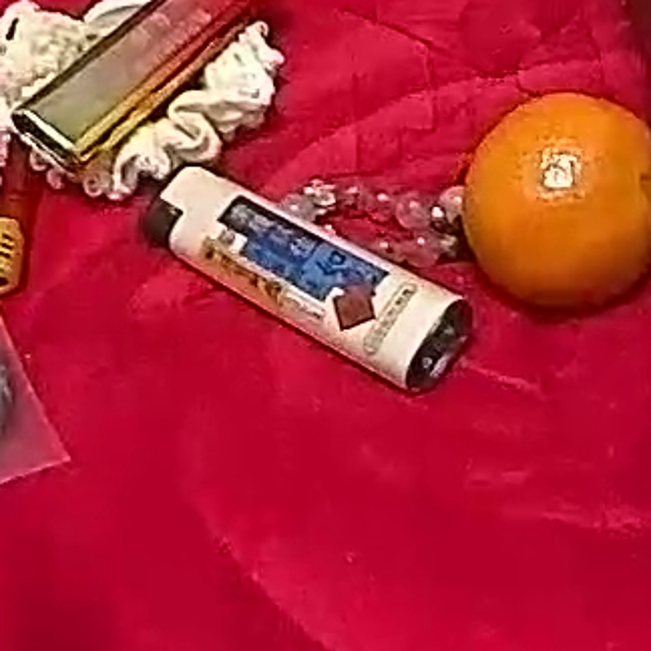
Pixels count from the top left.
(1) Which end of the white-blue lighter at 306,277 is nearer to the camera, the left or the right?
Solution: The right end.
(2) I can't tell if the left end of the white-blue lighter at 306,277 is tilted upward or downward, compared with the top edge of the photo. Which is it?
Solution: Upward.
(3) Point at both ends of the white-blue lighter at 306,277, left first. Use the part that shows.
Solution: 157,190 and 457,360
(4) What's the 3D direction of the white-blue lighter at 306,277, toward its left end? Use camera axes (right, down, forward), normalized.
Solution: [-0.68, -0.41, 0.61]
